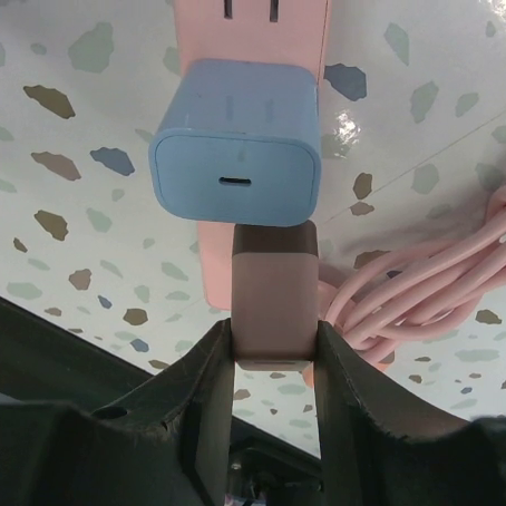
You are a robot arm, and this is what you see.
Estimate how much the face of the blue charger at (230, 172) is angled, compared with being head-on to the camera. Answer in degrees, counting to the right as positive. -9
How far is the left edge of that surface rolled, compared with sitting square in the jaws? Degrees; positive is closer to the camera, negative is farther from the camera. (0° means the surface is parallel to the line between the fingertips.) -3
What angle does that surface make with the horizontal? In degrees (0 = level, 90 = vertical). 2 deg.
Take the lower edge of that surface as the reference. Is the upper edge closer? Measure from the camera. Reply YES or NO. YES
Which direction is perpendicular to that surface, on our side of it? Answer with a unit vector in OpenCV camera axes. [-0.10, 0.66, -0.74]
